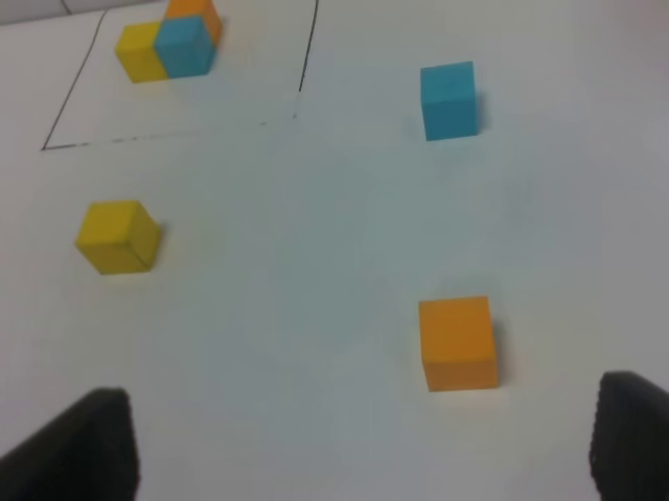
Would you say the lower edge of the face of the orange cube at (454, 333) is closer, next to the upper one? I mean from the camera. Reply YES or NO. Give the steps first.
Normal (right, down, forward): (-0.21, -0.59, -0.78)
Result: YES
